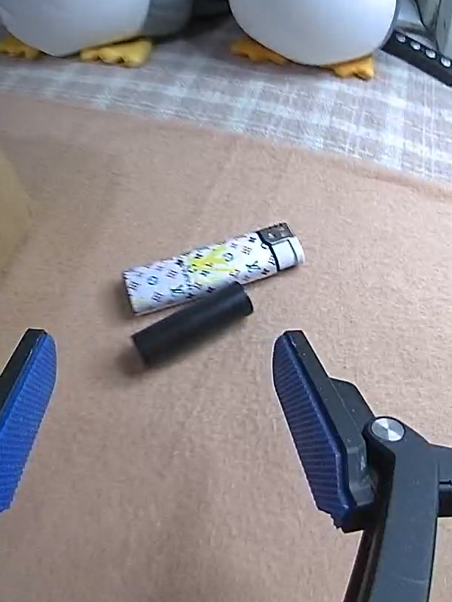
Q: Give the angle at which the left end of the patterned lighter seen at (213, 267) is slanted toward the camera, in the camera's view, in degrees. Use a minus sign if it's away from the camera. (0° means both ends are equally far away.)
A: 9
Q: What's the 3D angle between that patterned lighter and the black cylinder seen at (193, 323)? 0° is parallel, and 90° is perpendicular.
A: 11°
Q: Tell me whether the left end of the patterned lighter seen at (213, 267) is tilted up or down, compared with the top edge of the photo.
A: Down
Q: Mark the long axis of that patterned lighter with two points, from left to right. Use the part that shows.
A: (128, 296) and (298, 237)
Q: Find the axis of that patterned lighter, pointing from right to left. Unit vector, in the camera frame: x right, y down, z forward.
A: [-0.93, 0.33, -0.15]
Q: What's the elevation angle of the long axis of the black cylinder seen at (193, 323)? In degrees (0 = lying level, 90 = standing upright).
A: 0°
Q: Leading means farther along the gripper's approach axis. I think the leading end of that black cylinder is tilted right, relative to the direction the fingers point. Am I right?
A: Yes
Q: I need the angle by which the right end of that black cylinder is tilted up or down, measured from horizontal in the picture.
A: 30° up
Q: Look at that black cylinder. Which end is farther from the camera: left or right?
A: The right end
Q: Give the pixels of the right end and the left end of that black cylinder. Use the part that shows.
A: (246, 293) and (139, 353)
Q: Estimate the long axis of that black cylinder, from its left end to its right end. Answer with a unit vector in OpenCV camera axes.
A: [0.84, -0.49, 0.24]
